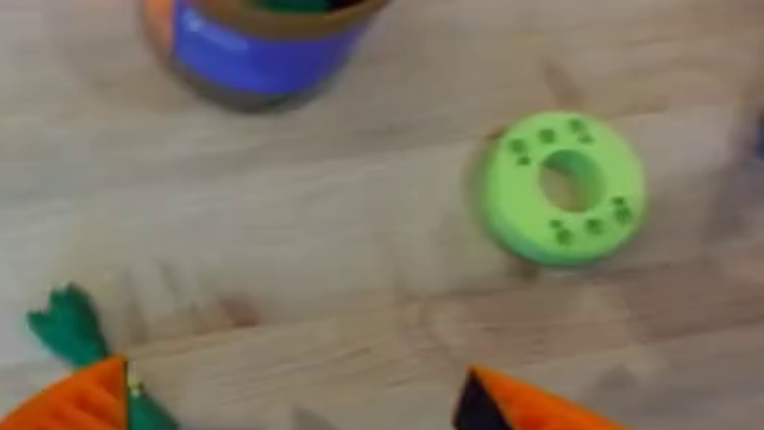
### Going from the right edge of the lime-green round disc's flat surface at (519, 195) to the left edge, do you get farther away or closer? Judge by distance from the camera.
Closer

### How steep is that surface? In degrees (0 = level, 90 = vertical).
1 deg

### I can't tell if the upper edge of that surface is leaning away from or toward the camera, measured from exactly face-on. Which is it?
Away from the camera

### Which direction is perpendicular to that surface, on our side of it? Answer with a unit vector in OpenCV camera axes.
(0.35, -0.37, -0.86)

